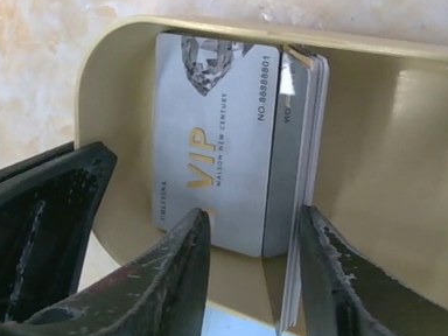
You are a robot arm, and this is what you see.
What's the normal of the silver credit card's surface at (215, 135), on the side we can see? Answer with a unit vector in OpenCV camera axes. [-0.56, 0.22, -0.80]
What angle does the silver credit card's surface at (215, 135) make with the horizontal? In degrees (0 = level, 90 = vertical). 3 degrees
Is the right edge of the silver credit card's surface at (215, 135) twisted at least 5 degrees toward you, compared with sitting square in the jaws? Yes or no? yes
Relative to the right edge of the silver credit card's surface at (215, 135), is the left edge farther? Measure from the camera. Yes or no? yes
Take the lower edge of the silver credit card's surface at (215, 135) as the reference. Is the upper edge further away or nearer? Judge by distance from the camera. nearer
